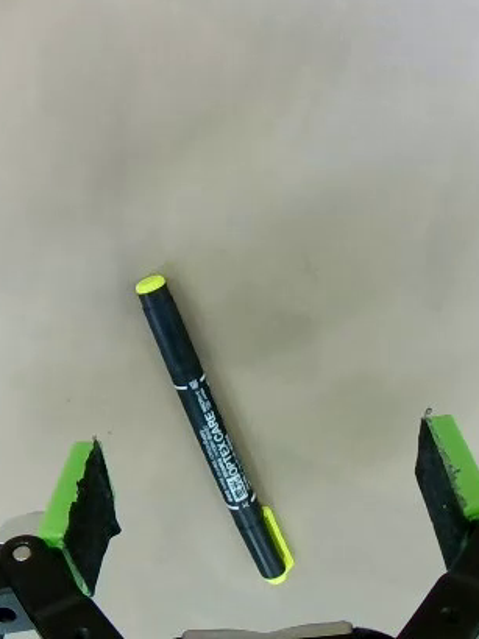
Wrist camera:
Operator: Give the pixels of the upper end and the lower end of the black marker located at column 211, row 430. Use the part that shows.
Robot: column 146, row 277 and column 281, row 581
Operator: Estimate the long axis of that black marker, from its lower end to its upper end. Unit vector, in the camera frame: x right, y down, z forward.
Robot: [-0.32, -0.87, -0.37]
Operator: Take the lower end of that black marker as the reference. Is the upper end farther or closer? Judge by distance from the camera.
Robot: Closer
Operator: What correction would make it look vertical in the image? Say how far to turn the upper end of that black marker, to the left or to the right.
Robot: Turn it to the right by 24 deg
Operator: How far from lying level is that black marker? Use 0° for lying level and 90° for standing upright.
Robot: 0 deg
